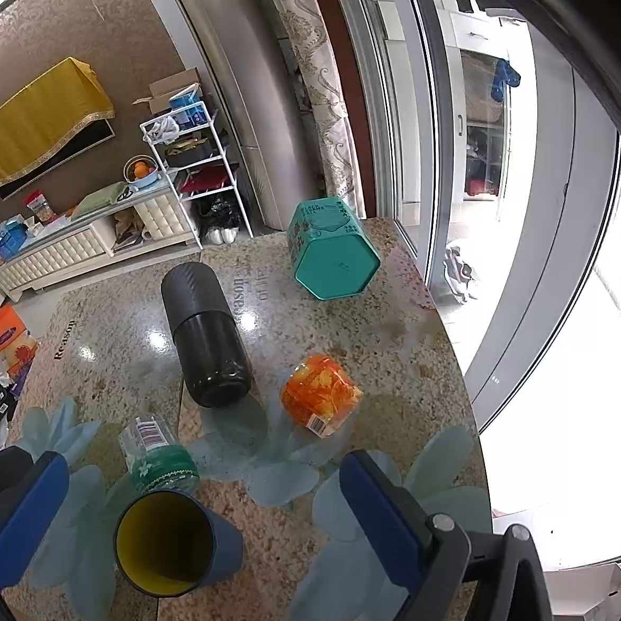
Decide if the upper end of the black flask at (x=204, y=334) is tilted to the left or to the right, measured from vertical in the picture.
left
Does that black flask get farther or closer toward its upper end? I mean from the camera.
farther
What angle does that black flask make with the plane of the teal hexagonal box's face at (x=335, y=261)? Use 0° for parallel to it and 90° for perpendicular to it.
74 degrees
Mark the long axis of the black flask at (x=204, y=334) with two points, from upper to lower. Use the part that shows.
(x=184, y=262) and (x=224, y=406)
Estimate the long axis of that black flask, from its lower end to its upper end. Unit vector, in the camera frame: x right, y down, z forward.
[-0.39, -0.77, 0.51]
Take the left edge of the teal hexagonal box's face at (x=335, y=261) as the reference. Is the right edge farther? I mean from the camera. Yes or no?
yes
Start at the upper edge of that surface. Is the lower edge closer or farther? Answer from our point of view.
farther
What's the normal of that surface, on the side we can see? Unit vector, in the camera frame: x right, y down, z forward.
[0.16, 0.72, -0.67]
